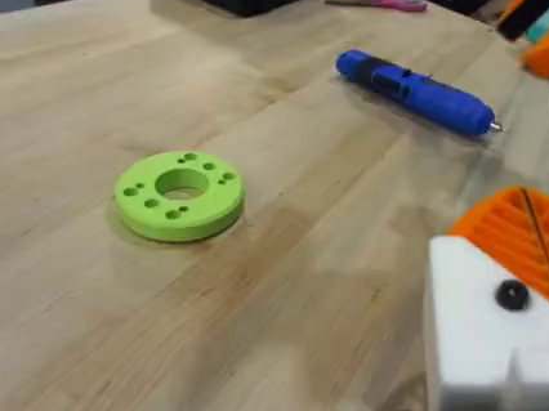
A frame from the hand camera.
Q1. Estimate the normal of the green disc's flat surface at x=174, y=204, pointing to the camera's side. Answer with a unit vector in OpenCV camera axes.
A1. [0.06, -0.73, -0.68]

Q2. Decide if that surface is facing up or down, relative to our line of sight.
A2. Up

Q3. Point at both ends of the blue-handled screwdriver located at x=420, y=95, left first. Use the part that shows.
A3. x=338, y=57 and x=501, y=131

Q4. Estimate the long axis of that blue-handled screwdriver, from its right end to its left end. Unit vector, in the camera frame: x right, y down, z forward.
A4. [-0.76, -0.46, 0.46]

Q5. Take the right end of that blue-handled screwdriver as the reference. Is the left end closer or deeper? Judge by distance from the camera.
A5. Deeper

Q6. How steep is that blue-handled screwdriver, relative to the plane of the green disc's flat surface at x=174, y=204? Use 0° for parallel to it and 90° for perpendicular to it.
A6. 1°

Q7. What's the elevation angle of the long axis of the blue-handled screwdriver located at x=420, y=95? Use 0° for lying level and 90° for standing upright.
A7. 1°

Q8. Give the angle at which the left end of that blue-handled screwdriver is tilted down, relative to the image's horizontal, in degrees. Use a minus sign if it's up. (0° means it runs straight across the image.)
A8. -24

